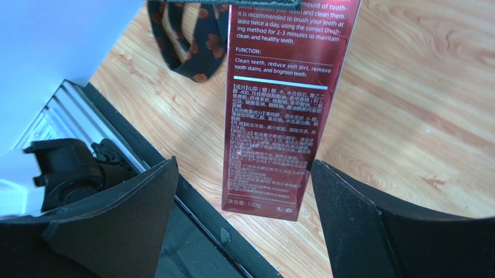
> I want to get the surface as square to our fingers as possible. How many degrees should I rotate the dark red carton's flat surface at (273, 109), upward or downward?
Turn it 22° down
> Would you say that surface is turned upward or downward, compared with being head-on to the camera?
Down
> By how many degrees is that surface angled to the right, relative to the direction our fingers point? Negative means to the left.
-6
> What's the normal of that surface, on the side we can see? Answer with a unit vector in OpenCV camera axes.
x=-0.10, y=0.48, z=-0.87
